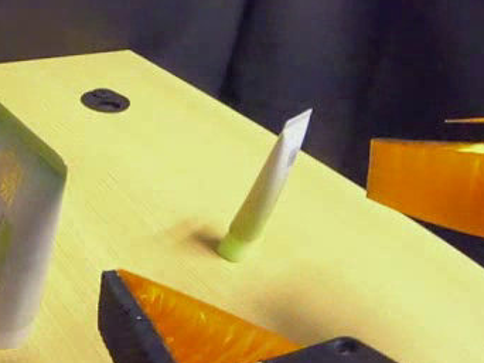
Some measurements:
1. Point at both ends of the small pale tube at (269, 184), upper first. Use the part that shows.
(303, 107) and (227, 258)
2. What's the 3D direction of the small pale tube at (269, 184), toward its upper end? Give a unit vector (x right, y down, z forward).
[0.32, -0.79, -0.52]
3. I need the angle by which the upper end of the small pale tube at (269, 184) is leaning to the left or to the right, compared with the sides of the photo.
right by 27°
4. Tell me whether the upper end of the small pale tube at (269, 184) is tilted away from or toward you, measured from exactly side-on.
toward
